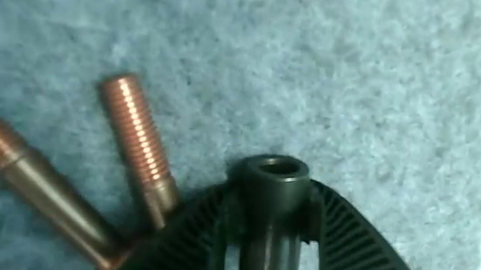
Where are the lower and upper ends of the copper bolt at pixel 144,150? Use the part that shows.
171,223 and 117,76
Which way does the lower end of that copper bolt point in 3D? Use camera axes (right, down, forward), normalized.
[0.27, 0.92, 0.28]
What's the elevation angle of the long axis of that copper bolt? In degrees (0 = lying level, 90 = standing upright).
5°
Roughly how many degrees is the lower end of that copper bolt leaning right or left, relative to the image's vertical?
Right by 20°
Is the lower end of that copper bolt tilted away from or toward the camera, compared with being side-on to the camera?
Away
